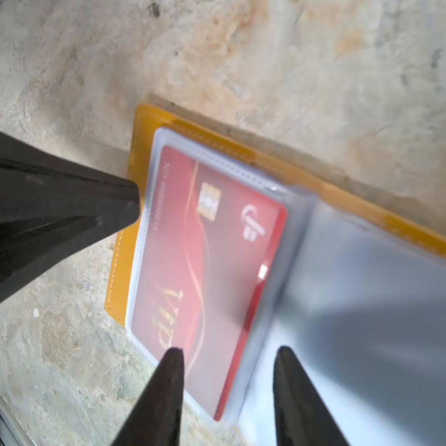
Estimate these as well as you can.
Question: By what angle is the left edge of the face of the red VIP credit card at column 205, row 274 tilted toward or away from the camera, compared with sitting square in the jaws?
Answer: away from the camera by 36°

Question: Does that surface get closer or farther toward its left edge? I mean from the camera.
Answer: farther

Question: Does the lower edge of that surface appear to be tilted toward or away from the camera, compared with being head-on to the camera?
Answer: away from the camera

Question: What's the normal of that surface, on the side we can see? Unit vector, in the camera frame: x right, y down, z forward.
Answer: [-0.58, 0.22, -0.78]

